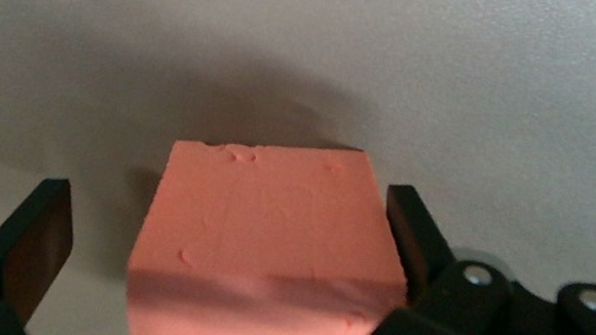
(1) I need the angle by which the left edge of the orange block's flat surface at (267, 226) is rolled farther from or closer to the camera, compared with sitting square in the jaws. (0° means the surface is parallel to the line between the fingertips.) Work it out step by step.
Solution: Normal (right, down, forward): (0.08, -0.84, -0.53)
Line between the fingertips: (1.00, -0.03, 0.05)
Result: Closer to the camera by 4°.
